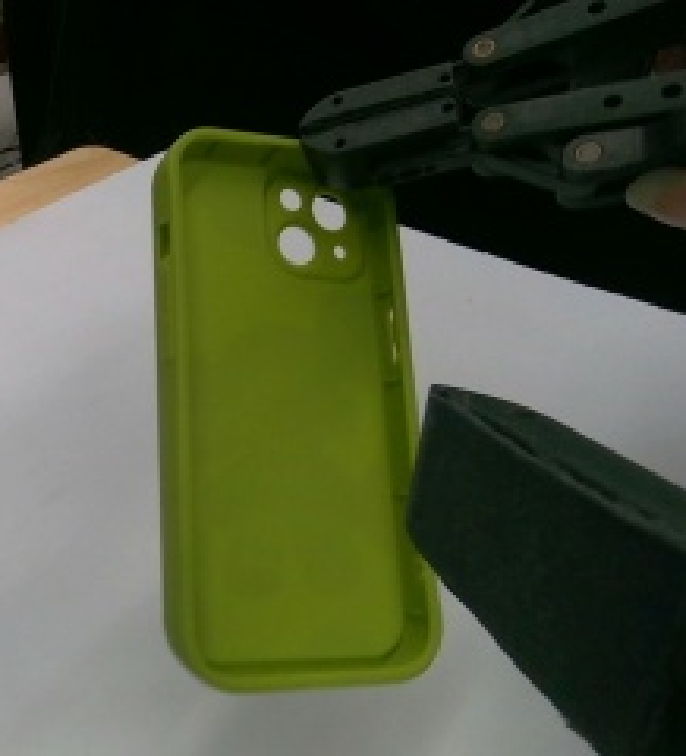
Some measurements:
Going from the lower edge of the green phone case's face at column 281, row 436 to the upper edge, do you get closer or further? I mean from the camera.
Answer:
Further
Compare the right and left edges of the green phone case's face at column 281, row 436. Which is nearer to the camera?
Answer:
The left edge
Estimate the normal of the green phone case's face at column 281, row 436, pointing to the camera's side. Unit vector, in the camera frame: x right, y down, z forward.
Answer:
[0.62, -0.22, -0.76]
